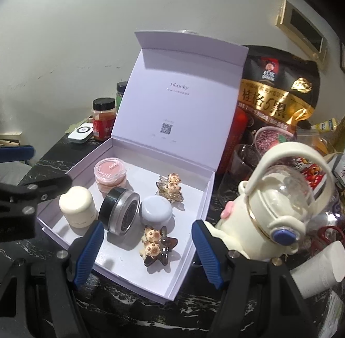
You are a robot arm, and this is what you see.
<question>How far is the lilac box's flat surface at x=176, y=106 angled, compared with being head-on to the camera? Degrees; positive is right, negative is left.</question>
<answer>-10</answer>
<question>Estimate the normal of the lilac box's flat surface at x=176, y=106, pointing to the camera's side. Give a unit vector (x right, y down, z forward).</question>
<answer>x=-0.20, y=0.08, z=-0.98</answer>
